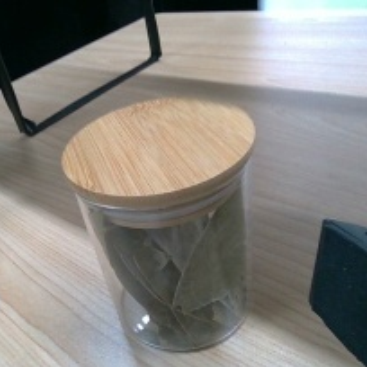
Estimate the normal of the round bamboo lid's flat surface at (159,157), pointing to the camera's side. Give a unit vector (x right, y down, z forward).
[-0.12, -0.81, -0.57]

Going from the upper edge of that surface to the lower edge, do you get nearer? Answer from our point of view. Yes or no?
yes

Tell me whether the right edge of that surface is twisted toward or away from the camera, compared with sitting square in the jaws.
toward

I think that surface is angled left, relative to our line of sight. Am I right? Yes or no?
yes

